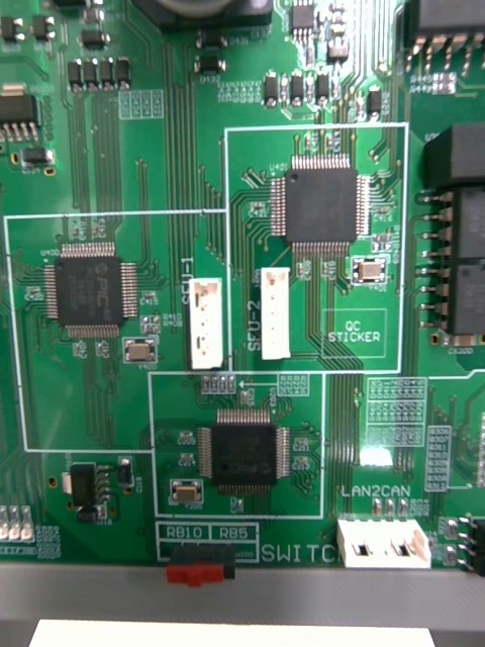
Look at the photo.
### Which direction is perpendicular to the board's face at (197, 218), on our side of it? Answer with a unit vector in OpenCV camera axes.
[-0.04, 0.12, -0.99]

